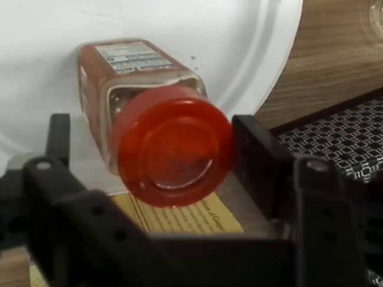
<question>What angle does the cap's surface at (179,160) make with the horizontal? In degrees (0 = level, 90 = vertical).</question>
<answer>3°</answer>
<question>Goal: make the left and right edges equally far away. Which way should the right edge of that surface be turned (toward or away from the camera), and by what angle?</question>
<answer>Turn it toward the camera by 19°</answer>
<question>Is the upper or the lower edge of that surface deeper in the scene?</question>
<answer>Lower</answer>
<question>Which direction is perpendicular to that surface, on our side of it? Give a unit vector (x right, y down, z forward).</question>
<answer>x=0.32, y=0.41, z=-0.85</answer>
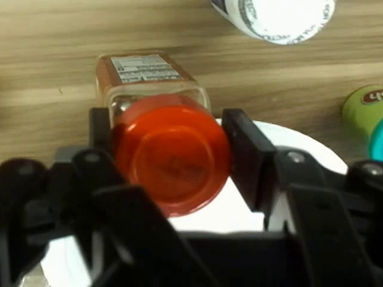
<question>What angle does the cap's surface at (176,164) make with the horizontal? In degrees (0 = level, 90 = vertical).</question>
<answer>13°</answer>
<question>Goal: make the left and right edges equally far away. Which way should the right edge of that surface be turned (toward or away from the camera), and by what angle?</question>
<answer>Turn it toward the camera by 15°</answer>
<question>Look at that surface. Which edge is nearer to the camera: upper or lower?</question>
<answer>Upper</answer>
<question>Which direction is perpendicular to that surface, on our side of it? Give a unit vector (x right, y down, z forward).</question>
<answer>x=0.27, y=0.29, z=-0.92</answer>
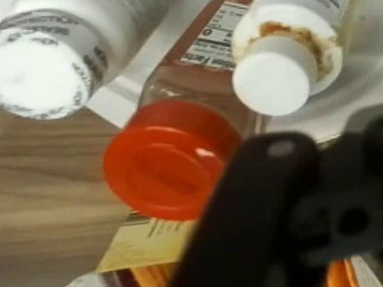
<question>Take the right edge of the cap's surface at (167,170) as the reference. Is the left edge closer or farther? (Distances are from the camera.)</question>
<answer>Farther</answer>
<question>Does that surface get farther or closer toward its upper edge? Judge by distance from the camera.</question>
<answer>Closer</answer>
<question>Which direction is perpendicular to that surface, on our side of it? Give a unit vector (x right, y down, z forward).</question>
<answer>x=-0.35, y=0.58, z=-0.73</answer>
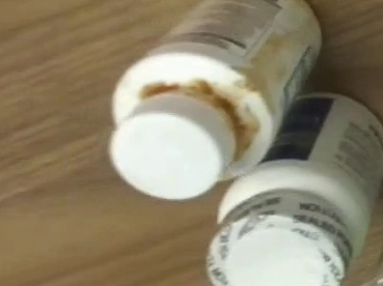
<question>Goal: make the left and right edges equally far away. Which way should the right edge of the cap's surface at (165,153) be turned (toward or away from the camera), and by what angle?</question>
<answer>Turn it away from the camera by 22°</answer>
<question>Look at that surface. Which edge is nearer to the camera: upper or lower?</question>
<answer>Upper</answer>
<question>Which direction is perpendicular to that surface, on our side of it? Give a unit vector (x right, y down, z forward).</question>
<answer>x=-0.31, y=0.43, z=-0.85</answer>
